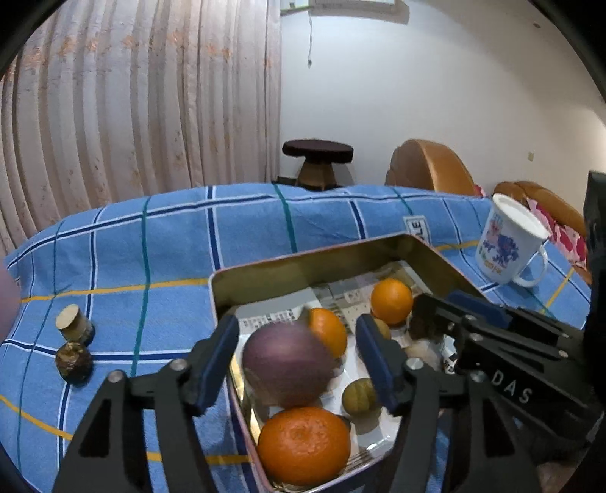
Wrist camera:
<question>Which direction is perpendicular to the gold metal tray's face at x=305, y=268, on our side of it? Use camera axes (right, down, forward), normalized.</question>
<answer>(0.40, 0.58, -0.71)</answer>
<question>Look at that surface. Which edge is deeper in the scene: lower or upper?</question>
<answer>the lower edge</answer>
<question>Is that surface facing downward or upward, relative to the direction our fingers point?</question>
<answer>downward</answer>
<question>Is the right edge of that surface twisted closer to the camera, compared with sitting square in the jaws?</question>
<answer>no</answer>
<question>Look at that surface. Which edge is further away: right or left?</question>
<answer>the right edge</answer>
